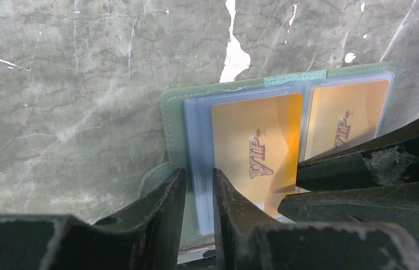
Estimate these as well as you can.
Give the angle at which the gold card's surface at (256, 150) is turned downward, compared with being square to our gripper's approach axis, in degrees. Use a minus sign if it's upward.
-28
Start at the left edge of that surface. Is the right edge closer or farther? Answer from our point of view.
farther
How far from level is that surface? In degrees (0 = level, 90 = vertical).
5 deg
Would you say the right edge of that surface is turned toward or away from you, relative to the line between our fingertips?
away
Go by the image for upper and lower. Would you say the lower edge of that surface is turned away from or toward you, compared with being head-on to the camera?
away
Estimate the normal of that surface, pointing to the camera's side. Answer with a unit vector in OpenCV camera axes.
x=0.25, y=0.32, z=-0.91
